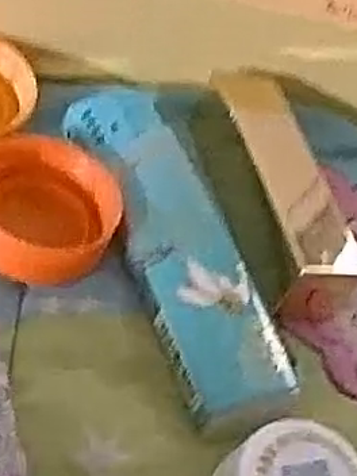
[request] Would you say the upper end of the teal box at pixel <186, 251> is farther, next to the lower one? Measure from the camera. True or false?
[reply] true
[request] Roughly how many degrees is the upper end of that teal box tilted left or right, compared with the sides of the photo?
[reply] left by 23°
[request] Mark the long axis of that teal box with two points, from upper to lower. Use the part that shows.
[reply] <109, 80> and <253, 425>
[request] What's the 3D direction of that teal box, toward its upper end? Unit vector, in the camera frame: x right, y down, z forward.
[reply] (-0.34, -0.79, 0.50)
